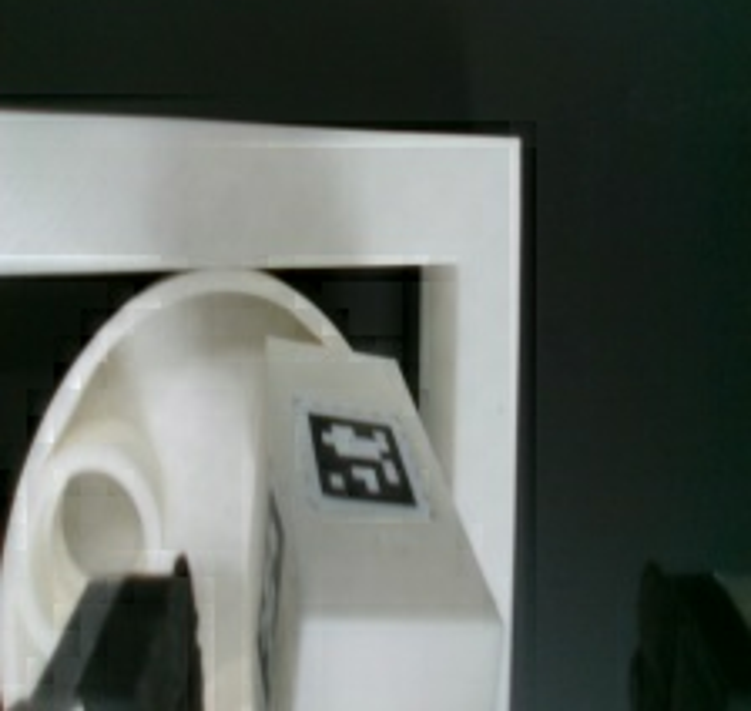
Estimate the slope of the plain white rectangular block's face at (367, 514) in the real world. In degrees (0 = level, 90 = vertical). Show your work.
Normal (right, down, forward): (0.17, -0.93, -0.34)
Up: (0.30, 0.15, -0.94)
Result: 77°
